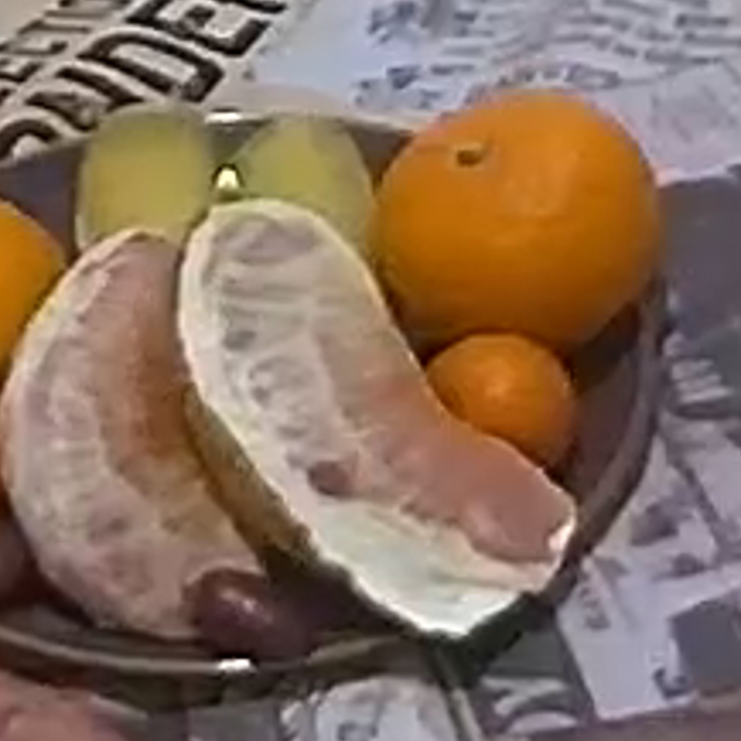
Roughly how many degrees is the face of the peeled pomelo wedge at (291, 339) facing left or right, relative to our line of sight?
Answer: 18 degrees right
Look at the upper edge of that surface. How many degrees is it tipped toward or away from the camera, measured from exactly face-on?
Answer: 34 degrees away from the camera
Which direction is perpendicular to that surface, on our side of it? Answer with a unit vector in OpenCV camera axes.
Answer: (0.29, -0.54, -0.79)
